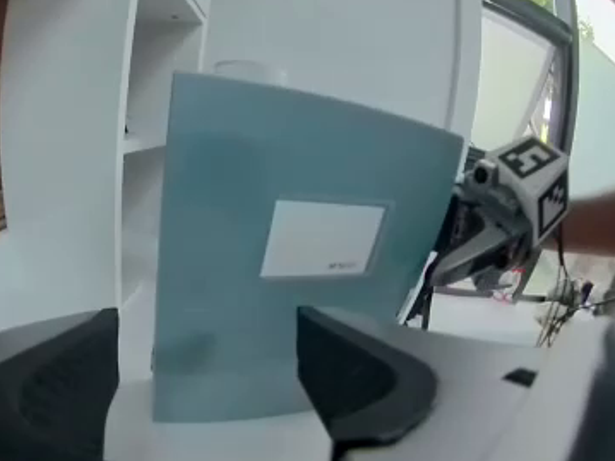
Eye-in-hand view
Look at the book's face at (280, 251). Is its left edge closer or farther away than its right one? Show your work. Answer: Normal (right, down, forward): [0.43, 0.45, -0.78]
Result: Closer
